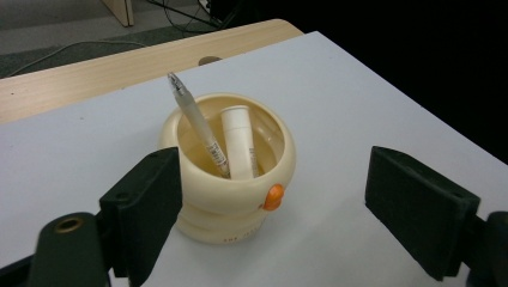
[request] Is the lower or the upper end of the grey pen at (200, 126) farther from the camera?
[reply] lower
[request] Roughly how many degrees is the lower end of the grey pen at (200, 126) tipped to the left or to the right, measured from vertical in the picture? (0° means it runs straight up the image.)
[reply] 31° right
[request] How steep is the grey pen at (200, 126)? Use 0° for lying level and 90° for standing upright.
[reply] 50°
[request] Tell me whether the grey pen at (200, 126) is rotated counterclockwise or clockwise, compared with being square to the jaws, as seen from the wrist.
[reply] CCW
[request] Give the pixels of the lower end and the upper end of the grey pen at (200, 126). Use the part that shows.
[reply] (230, 176) and (169, 73)
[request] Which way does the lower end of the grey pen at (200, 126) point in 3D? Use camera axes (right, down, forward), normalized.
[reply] (0.39, 0.78, 0.49)
